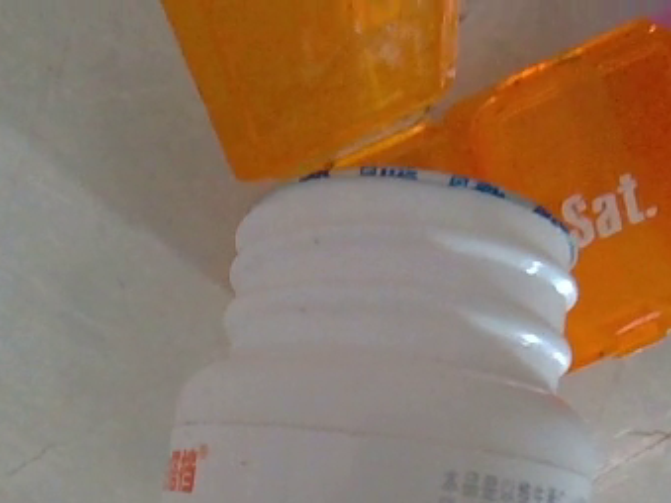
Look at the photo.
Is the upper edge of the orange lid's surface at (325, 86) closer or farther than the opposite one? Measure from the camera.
closer
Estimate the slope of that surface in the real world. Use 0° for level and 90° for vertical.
51 deg
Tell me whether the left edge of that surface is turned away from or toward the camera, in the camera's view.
toward
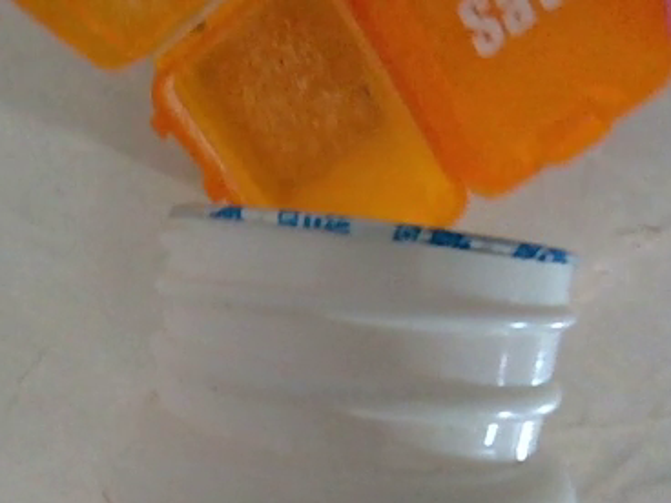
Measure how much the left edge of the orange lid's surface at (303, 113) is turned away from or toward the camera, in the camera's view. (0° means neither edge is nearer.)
2 deg toward
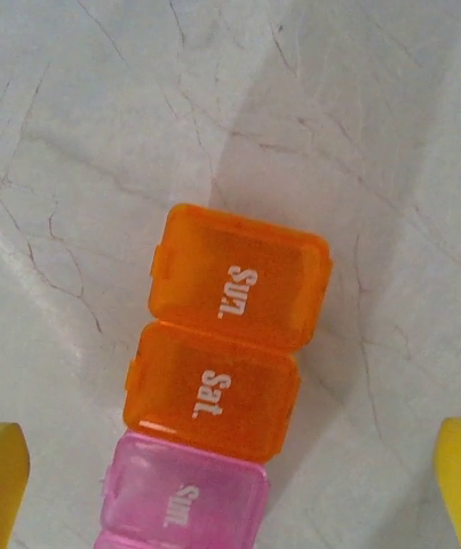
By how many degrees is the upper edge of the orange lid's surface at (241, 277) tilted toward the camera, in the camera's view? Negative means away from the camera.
6
